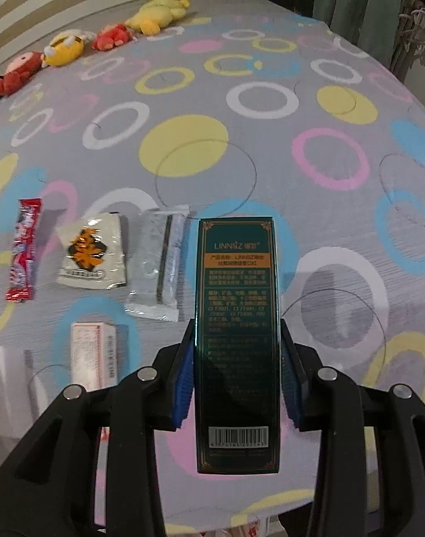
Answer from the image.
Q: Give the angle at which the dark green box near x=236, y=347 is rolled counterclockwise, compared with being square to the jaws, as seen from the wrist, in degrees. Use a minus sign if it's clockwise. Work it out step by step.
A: Ends: upper x=235, y=216; lower x=237, y=475
Axis, lower to upper (right, down, forward): (0.02, -0.95, 0.30)
Fingers: (0.10, -0.27, 0.96)
Result: 1
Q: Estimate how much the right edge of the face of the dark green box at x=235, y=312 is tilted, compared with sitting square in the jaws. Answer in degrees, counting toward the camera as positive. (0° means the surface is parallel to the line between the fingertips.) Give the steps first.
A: Normal (right, down, forward): (-0.13, -0.29, -0.95)
Line between the fingertips: (1.00, 0.00, -0.10)
Result: 2
